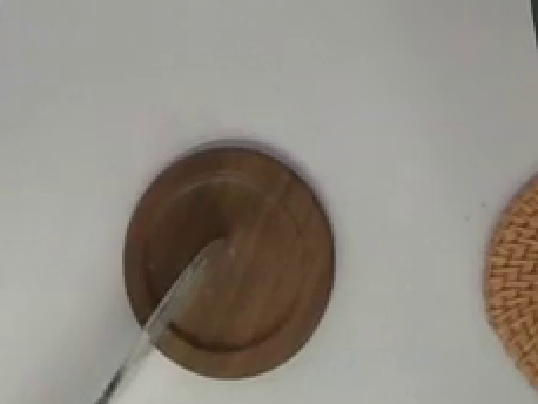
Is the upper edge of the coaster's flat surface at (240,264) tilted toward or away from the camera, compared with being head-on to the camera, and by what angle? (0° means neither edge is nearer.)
4° toward
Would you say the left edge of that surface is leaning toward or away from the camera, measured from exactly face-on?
Away
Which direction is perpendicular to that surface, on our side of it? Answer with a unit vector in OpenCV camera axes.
(-0.21, 0.02, -0.98)
